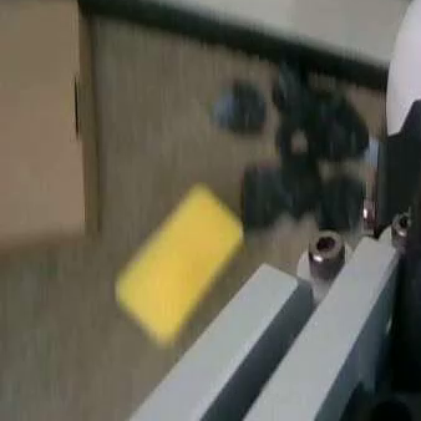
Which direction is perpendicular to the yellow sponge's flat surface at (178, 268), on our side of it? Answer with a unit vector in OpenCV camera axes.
(0.10, -0.16, -0.98)
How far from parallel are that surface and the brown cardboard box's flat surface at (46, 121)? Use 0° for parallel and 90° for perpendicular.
6 degrees
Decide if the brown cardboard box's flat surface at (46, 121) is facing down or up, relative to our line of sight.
up
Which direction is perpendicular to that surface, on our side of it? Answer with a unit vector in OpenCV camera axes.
(0.05, -0.26, -0.96)
